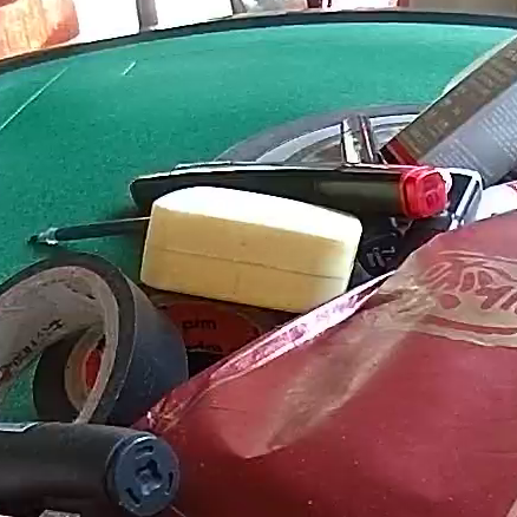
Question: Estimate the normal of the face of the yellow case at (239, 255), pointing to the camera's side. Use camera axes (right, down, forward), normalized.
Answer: [-0.29, 0.02, -0.96]

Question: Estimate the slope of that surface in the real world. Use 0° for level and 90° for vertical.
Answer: 63°

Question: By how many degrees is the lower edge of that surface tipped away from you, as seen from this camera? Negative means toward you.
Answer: 1

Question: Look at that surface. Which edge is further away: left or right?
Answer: left

